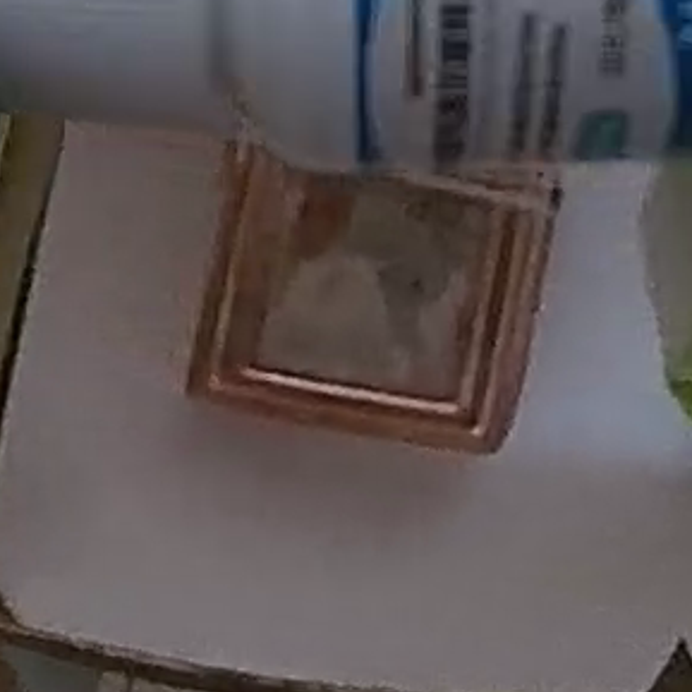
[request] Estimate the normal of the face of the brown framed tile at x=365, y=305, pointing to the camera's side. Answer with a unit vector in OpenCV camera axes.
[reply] [-0.02, 0.10, -0.99]
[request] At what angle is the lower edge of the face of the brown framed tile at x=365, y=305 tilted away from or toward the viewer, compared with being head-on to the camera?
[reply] Away by 4°.
